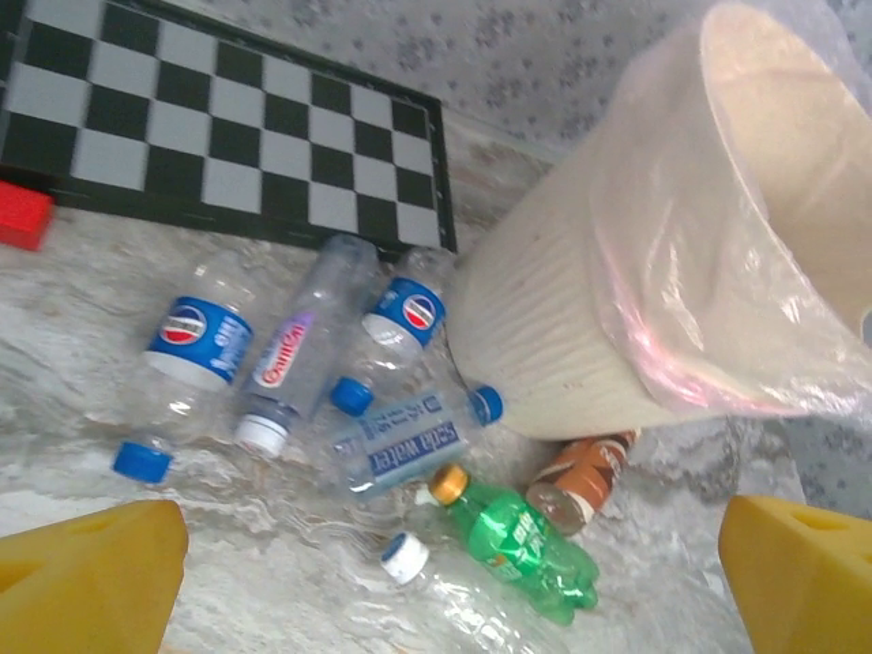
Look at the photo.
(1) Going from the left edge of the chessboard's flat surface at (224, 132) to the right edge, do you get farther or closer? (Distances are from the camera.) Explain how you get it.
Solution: Normal (right, down, forward): (0.49, -0.33, -0.80)
Result: farther
